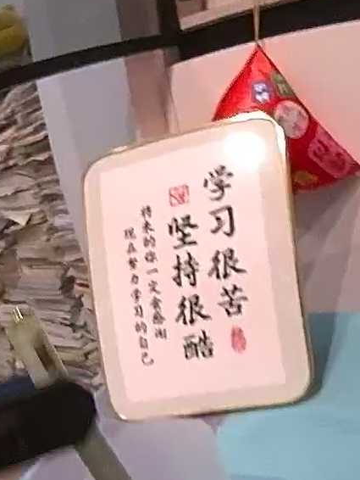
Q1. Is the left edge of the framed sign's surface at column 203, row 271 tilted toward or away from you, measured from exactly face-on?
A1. Away from me.

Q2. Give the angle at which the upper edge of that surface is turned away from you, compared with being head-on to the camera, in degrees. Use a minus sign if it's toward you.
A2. 2

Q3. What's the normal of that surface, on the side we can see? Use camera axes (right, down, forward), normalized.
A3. [-0.40, -0.09, -0.91]

